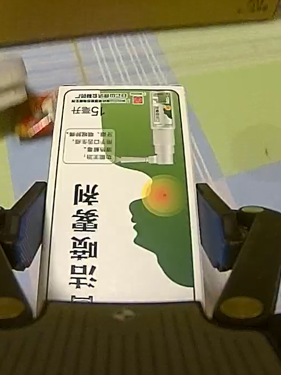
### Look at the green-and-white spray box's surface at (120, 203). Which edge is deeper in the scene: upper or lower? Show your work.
Normal (right, down, forward): (0.04, -0.43, -0.90)
Result: Upper.

